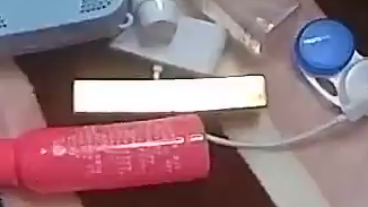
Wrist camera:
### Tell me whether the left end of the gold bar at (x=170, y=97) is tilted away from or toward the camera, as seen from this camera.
toward the camera

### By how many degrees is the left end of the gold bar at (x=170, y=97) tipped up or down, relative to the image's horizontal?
2 degrees down

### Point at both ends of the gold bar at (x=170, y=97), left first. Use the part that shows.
(x=73, y=96) and (x=266, y=91)

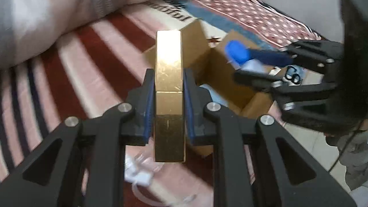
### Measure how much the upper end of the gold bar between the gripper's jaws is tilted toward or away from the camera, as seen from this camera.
8 degrees away from the camera

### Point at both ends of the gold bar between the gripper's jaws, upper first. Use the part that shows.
(x=168, y=30) and (x=170, y=162)

